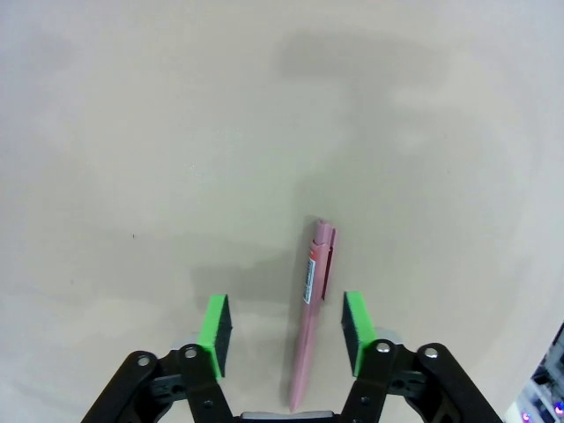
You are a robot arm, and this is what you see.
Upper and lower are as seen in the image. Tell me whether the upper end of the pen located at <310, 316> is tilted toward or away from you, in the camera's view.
Toward.
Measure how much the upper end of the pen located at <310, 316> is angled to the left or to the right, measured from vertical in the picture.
10° right.
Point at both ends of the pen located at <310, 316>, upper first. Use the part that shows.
<326, 221> and <292, 412>
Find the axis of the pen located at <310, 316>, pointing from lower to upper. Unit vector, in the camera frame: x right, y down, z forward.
[0.09, -0.95, -0.31]
